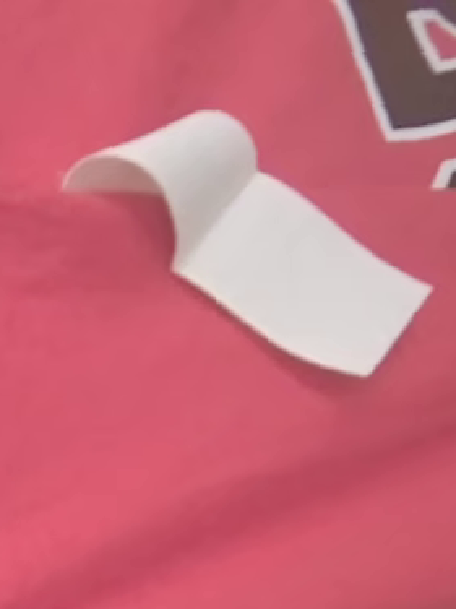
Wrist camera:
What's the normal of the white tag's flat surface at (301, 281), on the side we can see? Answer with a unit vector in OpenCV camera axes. x=0.42, y=-0.48, z=-0.77
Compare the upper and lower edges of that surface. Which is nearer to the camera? the lower edge
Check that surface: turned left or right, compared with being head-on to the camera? right
